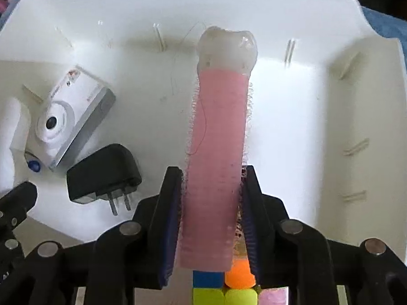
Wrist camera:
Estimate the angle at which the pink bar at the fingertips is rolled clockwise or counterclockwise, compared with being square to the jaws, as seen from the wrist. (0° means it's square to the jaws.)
clockwise by 7°
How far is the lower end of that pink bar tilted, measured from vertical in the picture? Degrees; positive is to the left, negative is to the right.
7
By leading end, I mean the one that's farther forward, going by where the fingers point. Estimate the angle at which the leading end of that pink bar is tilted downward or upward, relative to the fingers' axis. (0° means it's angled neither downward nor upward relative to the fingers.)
upward by 60°
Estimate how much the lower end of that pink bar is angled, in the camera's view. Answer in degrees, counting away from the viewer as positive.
-1
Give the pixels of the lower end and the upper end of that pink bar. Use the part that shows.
(200, 270) and (223, 69)
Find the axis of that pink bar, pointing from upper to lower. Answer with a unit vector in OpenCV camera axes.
x=-0.12, y=0.99, z=-0.08
